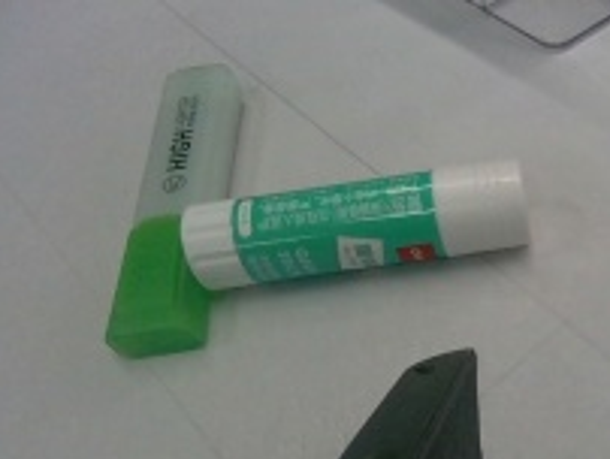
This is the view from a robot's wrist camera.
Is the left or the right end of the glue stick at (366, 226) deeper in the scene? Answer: Left
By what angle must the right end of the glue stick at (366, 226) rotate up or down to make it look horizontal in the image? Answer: Turn it 10 degrees down
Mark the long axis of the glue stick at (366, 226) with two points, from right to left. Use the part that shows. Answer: (524, 200) and (186, 257)
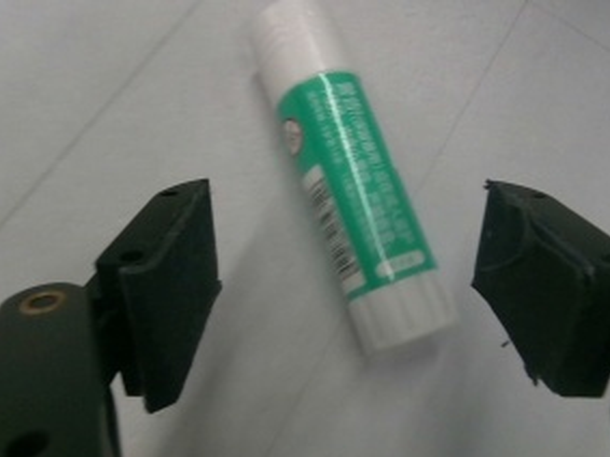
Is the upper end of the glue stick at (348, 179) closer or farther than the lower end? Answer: Farther
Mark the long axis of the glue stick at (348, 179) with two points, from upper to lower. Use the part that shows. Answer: (273, 3) and (416, 340)
